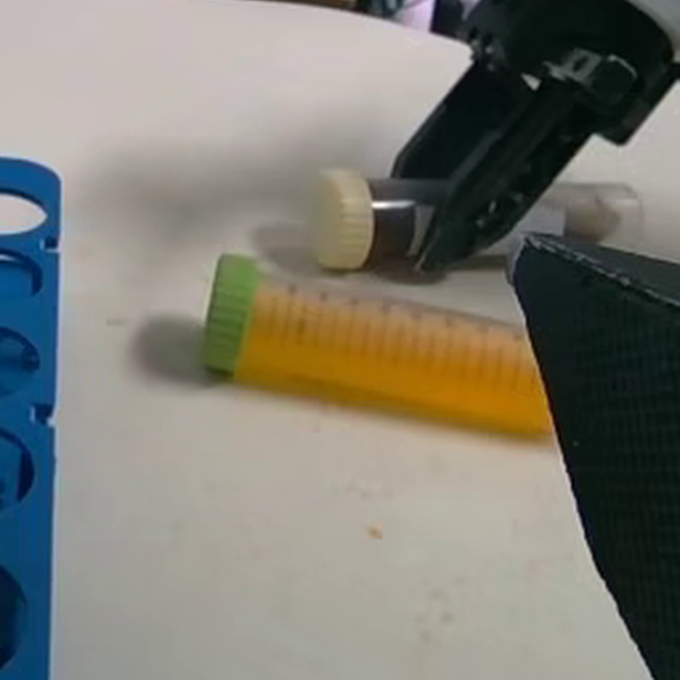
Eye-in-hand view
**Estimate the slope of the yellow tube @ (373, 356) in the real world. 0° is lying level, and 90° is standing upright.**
2°

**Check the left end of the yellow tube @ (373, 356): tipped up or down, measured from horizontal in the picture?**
Up

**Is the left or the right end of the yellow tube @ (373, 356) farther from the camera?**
Right

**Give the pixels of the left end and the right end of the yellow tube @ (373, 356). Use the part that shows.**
(204, 320) and (558, 394)

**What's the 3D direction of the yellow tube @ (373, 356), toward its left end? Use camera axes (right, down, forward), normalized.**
[-0.97, -0.19, -0.14]

